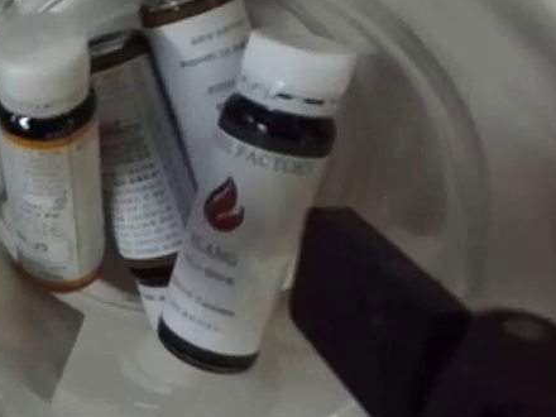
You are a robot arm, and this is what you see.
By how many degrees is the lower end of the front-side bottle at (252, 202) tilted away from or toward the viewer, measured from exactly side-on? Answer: 21 deg away from the viewer.
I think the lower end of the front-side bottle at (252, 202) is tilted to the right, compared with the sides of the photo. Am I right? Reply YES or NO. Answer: NO
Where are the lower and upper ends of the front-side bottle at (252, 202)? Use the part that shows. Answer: (200, 367) and (305, 34)
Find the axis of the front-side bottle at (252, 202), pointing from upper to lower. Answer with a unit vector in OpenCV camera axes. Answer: x=-0.28, y=0.89, z=0.35
